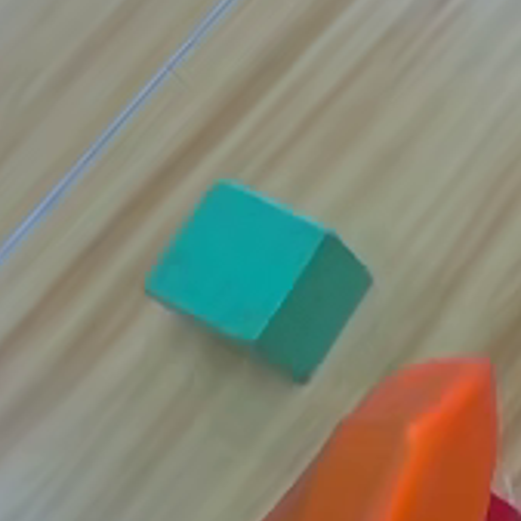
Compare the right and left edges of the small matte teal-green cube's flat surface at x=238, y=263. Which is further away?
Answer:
The left edge.
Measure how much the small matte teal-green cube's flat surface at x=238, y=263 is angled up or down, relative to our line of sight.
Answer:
23° up.
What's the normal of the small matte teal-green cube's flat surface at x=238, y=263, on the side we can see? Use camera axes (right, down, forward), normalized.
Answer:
[-0.38, -0.36, -0.85]
